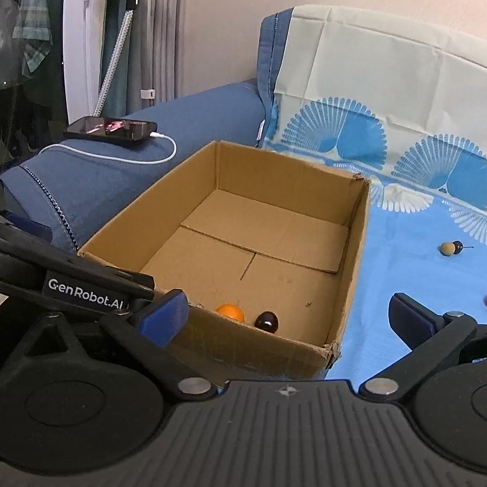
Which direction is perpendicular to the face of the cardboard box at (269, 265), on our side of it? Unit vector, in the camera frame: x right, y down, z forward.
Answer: (0.04, -0.75, -0.66)
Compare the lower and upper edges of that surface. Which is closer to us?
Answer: The lower edge
